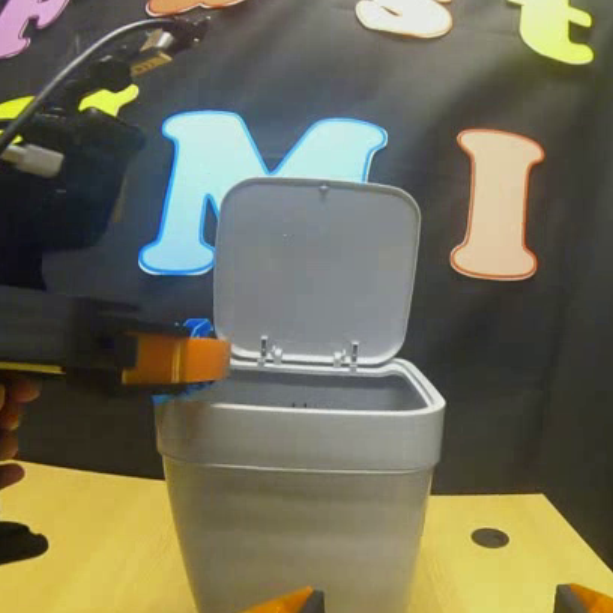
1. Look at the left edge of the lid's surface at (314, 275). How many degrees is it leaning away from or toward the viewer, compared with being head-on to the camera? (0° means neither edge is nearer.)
0°.
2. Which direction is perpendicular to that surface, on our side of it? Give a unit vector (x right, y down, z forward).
(-0.01, 0.12, -0.99)
